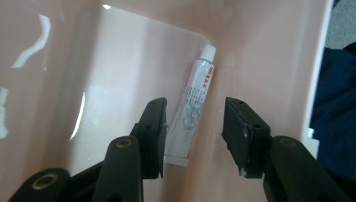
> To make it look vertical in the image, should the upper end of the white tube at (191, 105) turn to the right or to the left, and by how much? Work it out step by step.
Ends: upper (211, 45); lower (170, 164)
Result: turn it left by 19 deg
